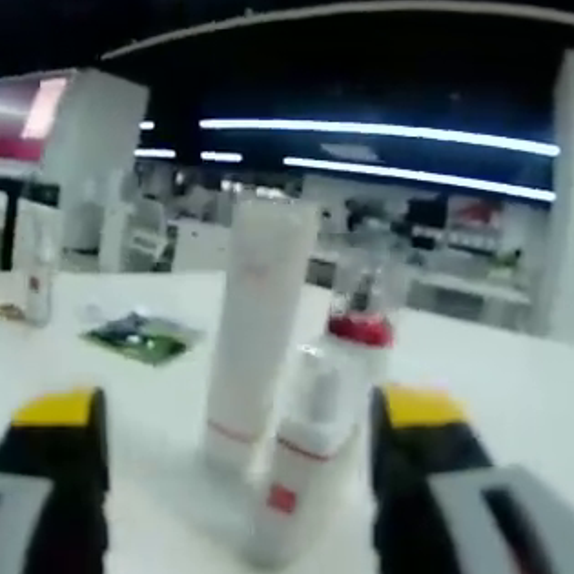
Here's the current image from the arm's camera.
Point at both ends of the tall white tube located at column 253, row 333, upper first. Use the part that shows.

column 281, row 197 and column 223, row 467

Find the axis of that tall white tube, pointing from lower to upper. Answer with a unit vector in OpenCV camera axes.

(0.20, -0.97, -0.11)

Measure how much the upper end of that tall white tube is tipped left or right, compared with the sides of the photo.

Right by 12°.

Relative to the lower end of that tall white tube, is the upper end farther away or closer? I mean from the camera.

Closer.

